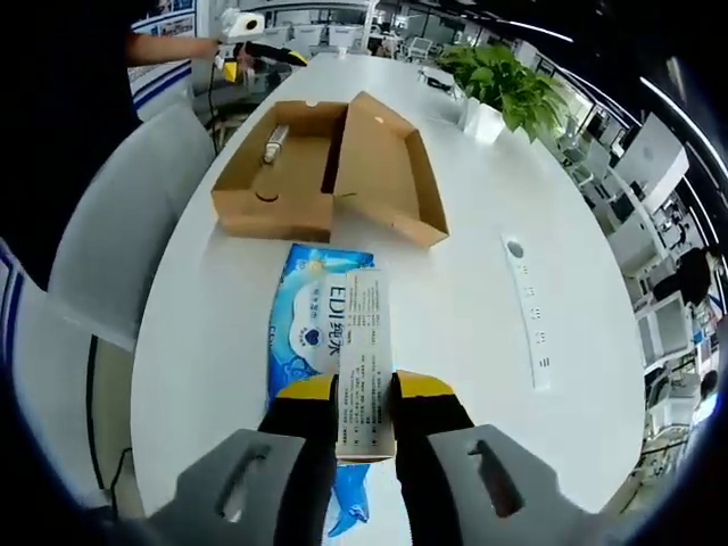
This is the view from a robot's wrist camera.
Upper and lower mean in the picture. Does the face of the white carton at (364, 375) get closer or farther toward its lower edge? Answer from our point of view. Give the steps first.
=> Normal (right, down, forward): x=0.02, y=-0.72, z=-0.69
Result: closer
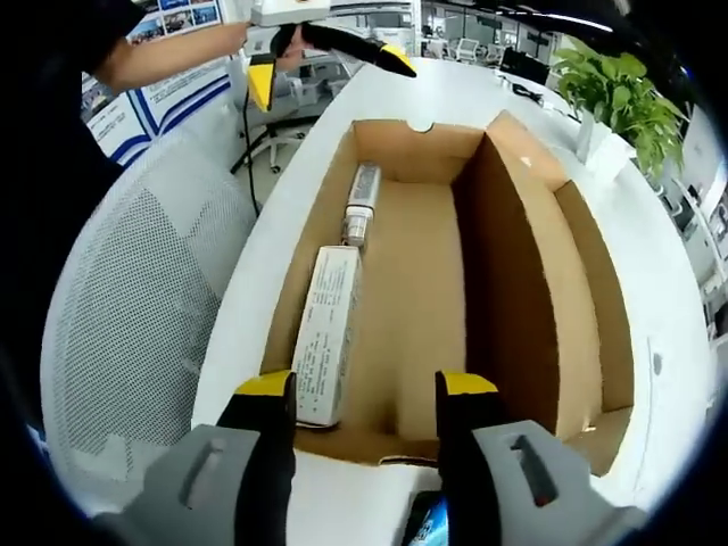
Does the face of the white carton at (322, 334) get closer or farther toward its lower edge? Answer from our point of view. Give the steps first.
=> Normal (right, down, forward): x=-0.03, y=-0.51, z=-0.86
Result: closer
